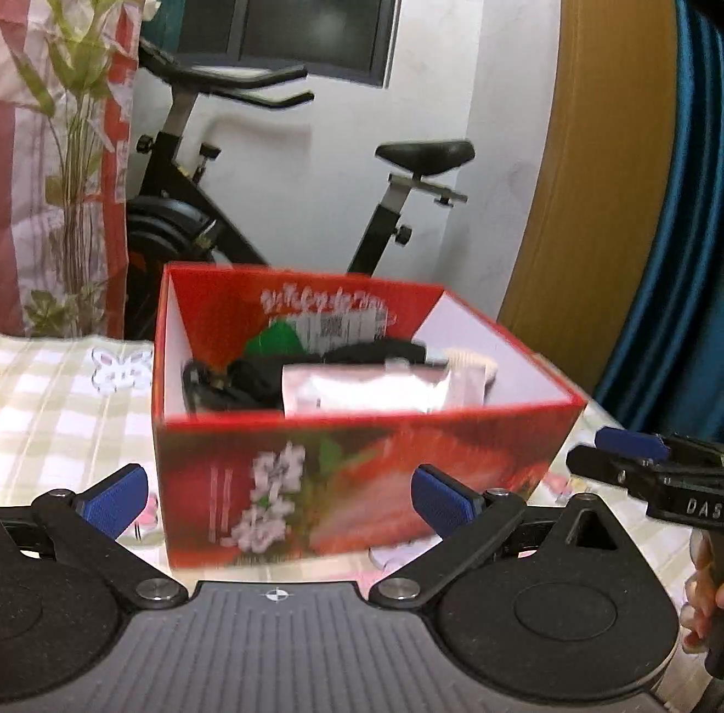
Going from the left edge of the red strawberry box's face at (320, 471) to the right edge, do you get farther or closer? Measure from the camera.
farther
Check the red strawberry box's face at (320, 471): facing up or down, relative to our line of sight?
down
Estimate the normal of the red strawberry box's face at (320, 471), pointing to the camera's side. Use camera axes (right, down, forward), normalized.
x=0.37, y=0.49, z=-0.79
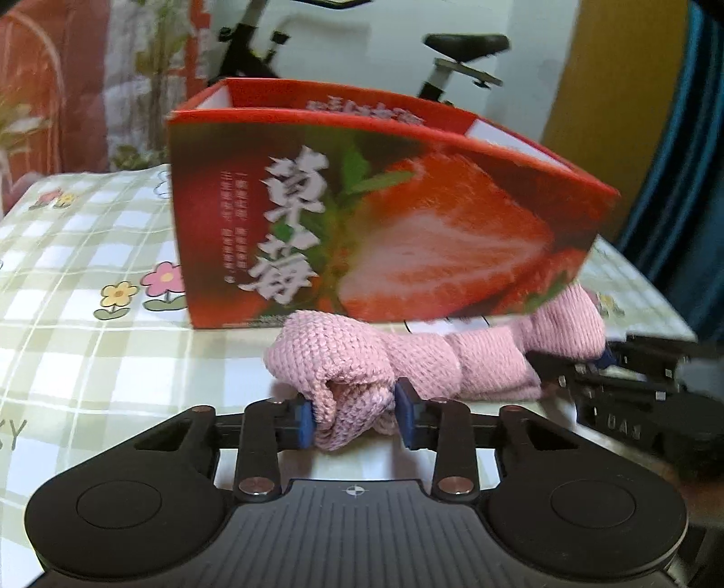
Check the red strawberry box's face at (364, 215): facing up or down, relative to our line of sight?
down
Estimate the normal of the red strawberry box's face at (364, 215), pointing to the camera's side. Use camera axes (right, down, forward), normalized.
x=0.24, y=0.64, z=-0.73
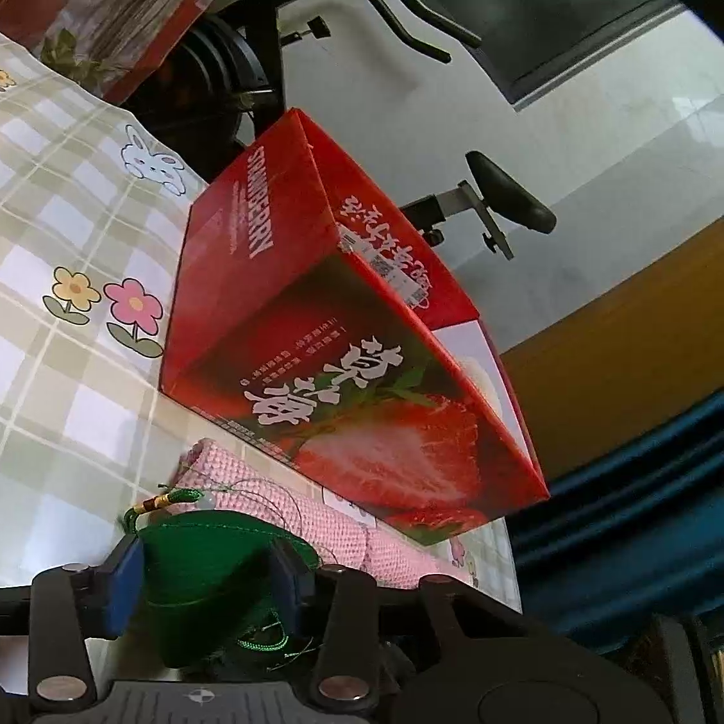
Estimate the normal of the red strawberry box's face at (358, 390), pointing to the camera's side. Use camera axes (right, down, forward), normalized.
x=0.13, y=0.70, z=-0.70
